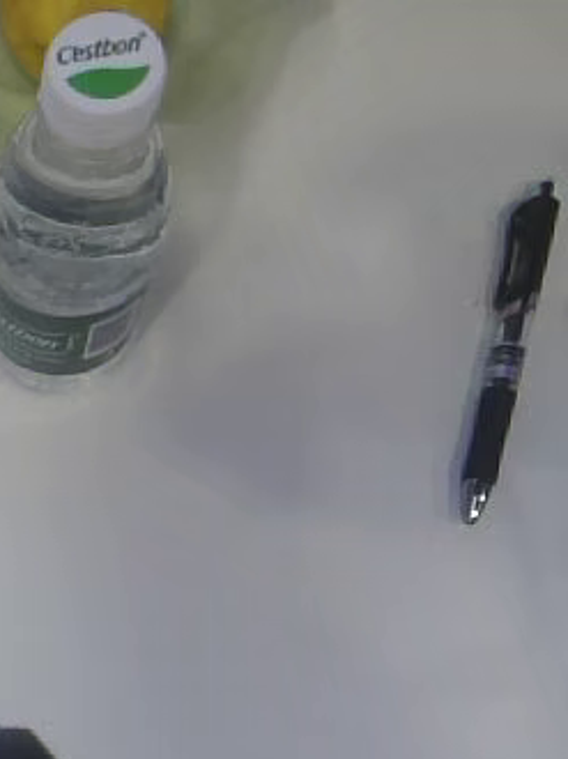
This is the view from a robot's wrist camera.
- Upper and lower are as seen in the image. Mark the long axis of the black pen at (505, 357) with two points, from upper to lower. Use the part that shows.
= (543, 182) and (469, 523)
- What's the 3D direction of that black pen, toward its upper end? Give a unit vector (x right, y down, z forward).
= [0.20, -0.88, 0.42]
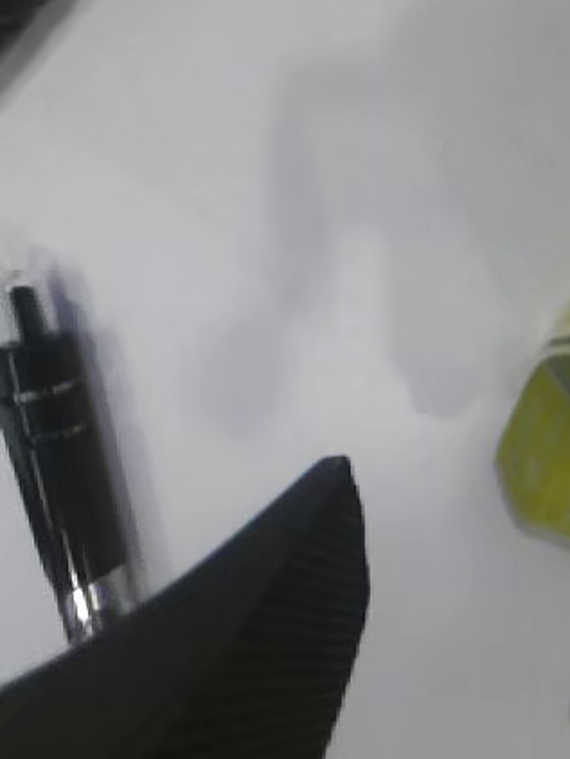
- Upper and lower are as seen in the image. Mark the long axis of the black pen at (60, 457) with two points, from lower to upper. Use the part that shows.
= (98, 635) and (24, 283)
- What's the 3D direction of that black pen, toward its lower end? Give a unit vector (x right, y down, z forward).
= [0.16, 0.96, 0.23]
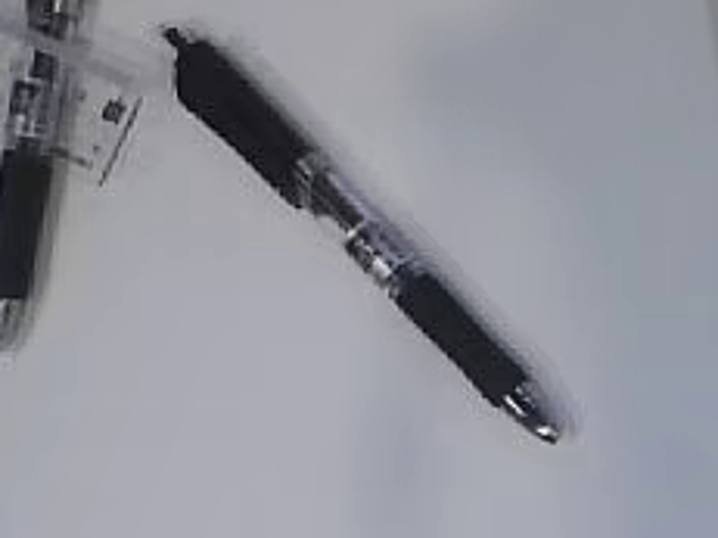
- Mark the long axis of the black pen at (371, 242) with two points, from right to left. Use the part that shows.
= (563, 434) and (161, 33)
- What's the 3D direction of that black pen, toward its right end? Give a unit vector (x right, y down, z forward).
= [0.64, 0.68, -0.35]
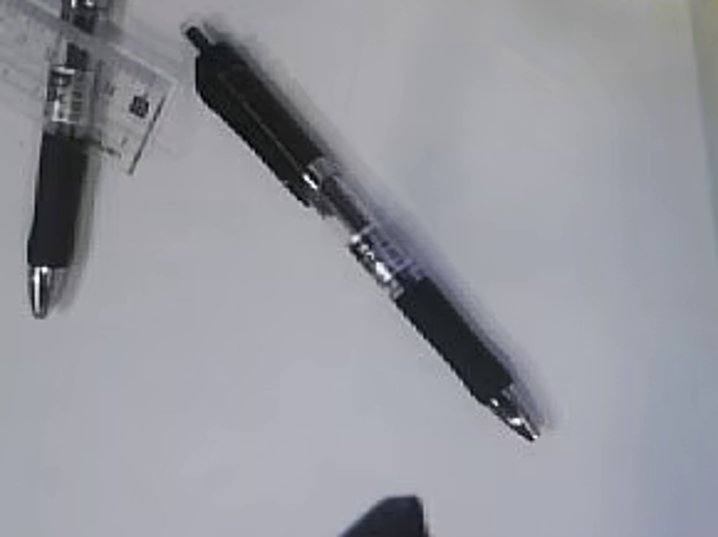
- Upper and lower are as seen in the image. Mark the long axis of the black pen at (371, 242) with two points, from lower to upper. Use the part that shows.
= (537, 435) and (187, 29)
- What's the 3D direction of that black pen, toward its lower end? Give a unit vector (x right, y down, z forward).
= [0.62, 0.76, -0.22]
